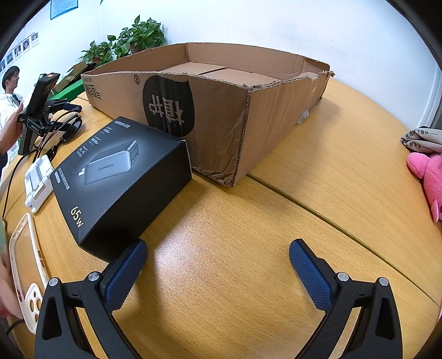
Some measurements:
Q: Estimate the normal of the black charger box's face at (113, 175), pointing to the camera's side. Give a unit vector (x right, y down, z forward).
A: [-0.01, -0.64, -0.76]
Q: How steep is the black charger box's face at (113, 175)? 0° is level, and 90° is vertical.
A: 1 deg.
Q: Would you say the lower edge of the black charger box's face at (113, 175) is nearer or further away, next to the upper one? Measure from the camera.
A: Nearer.
